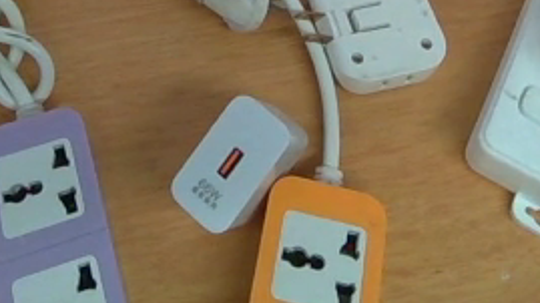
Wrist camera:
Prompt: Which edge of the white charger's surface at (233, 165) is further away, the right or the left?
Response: the left edge

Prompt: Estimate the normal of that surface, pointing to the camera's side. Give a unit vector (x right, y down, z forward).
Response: (-0.15, -0.03, -0.99)

